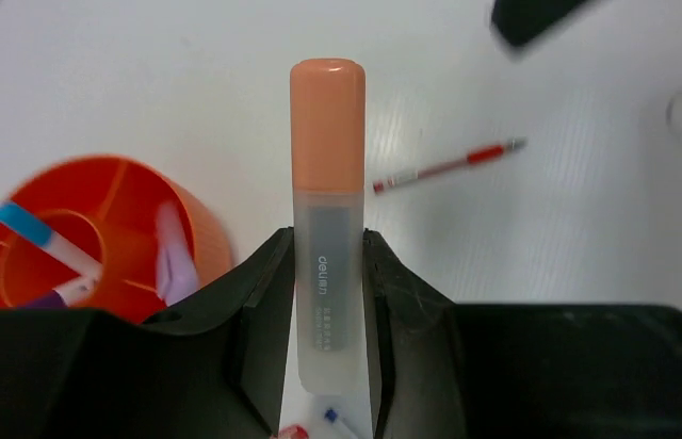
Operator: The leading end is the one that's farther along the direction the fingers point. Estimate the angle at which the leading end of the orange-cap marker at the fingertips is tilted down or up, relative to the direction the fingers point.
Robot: Up by 50 deg.
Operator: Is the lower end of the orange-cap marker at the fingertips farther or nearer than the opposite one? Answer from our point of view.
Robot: Farther.
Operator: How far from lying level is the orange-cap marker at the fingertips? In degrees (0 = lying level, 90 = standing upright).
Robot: 25 deg.
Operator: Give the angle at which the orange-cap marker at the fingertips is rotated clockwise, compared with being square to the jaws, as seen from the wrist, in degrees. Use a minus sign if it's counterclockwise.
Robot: 0
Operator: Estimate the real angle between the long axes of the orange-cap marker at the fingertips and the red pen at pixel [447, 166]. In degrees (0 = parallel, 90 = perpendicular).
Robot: 75 deg.
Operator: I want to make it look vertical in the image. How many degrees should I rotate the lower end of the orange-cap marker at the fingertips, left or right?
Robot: Turn it left by 1 deg.
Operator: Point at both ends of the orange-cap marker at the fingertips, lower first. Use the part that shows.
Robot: [331, 393] and [323, 59]
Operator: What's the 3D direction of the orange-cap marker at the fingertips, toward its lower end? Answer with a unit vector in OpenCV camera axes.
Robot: [0.01, 0.97, 0.25]
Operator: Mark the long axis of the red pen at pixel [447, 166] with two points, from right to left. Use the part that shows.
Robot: [526, 142] and [373, 188]
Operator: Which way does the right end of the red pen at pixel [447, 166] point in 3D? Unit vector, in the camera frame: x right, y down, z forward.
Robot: [0.96, -0.29, 0.00]
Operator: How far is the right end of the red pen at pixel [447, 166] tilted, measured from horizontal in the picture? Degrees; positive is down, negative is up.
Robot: -17
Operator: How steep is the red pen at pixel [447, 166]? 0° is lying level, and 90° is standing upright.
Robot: 1 deg.
